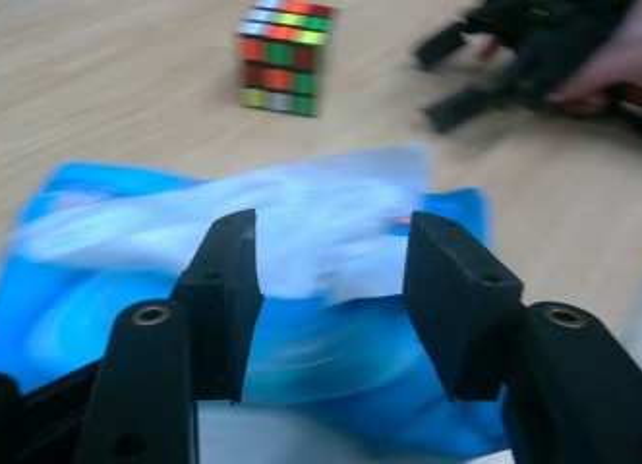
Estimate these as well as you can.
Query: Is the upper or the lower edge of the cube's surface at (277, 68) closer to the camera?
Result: the upper edge
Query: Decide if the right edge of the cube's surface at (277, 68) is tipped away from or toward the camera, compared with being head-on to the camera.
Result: toward the camera
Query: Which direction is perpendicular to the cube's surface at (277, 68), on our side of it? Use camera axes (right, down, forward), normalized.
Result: [-0.16, 0.73, -0.67]
